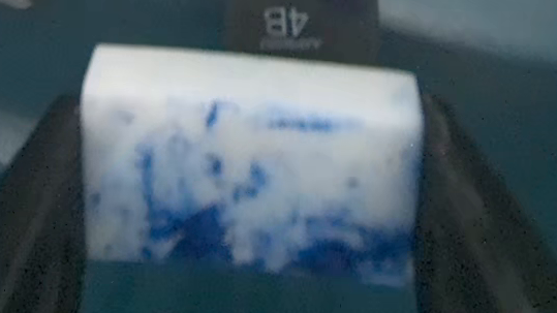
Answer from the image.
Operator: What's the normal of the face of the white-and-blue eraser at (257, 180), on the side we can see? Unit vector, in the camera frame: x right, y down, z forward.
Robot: [-0.01, 0.54, -0.84]
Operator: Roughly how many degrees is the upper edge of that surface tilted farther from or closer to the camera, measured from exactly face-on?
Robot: Closer by 34 degrees
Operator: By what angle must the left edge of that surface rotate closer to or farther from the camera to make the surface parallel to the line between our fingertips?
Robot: Turn it closer to the camera by 2 degrees
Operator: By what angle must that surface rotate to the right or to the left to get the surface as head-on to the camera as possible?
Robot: Turn it right by 3 degrees
